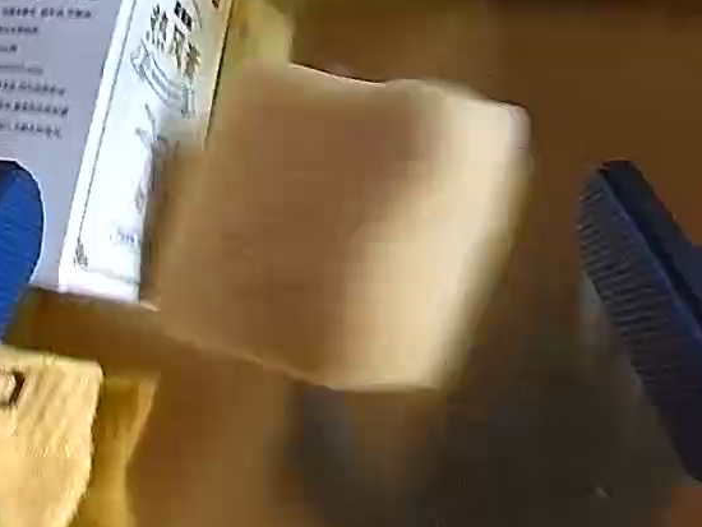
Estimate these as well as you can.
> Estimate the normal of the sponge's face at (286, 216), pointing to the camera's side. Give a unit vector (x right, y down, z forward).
(-0.28, -0.08, -0.96)
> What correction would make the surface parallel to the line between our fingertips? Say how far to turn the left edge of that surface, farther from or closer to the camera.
Turn it closer to the camera by 20 degrees
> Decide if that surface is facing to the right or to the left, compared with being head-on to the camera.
Left
